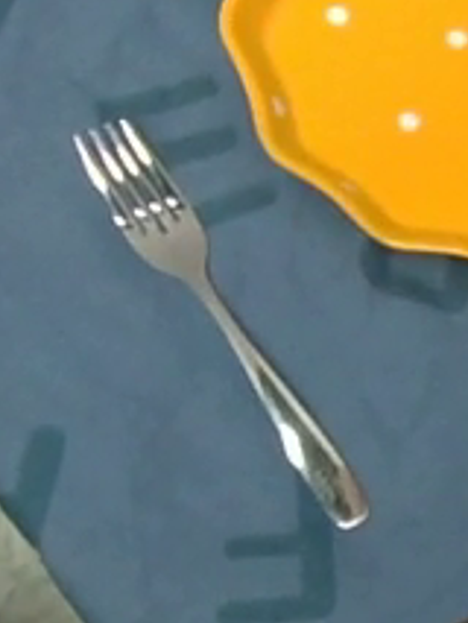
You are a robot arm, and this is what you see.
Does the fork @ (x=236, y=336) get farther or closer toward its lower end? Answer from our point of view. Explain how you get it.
Ends: lower (x=359, y=524); upper (x=97, y=126)
Axis, upper to lower (right, down, forward): x=0.46, y=0.81, z=-0.35
Result: Closer.
